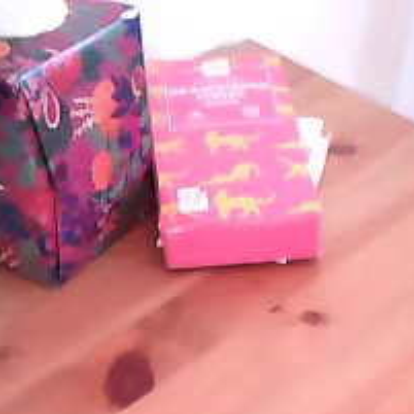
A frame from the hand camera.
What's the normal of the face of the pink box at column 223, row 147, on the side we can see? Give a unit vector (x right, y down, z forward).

[-0.05, -0.81, -0.58]

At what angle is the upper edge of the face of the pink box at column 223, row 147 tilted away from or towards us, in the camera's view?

58 degrees away

